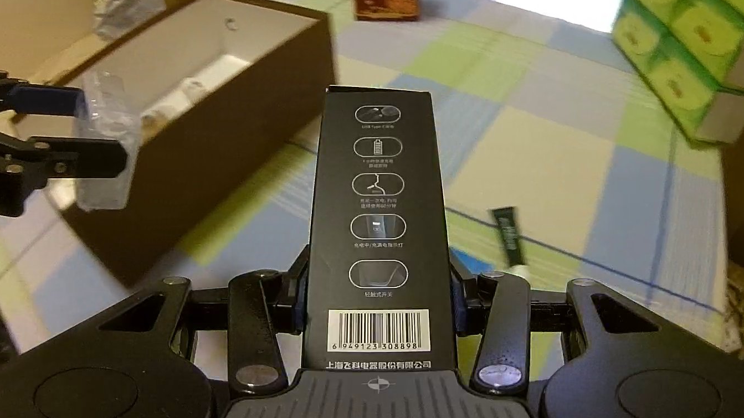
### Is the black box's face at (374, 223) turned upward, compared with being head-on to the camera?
yes

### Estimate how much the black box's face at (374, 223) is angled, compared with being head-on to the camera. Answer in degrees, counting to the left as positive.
0

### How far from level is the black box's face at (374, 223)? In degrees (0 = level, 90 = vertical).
8 deg

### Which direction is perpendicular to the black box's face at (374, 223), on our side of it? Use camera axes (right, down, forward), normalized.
x=0.00, y=-0.51, z=-0.86

